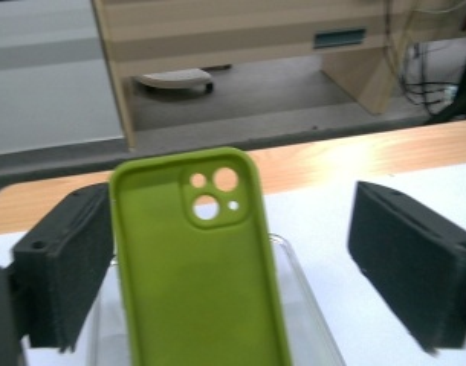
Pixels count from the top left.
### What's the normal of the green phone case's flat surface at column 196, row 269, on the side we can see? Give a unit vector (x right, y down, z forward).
(0.16, -0.12, -0.98)

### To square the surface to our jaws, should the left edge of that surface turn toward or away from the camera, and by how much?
turn it away from the camera by 3 degrees

